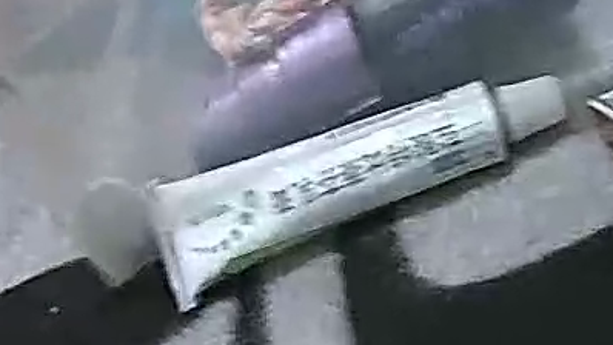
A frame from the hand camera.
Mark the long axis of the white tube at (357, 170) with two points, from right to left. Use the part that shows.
(562, 91) and (158, 254)
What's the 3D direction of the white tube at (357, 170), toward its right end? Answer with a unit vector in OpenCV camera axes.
[0.92, -0.36, -0.14]
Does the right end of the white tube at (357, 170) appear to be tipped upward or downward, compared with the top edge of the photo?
up
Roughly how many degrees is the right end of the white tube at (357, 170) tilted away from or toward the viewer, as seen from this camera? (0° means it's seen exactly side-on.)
6 deg toward
